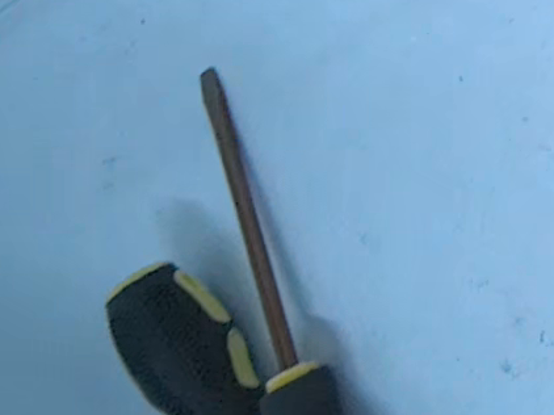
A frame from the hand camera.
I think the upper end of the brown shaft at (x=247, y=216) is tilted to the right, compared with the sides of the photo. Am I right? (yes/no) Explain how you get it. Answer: Ends: upper (x=206, y=68); lower (x=289, y=367)
Result: No.
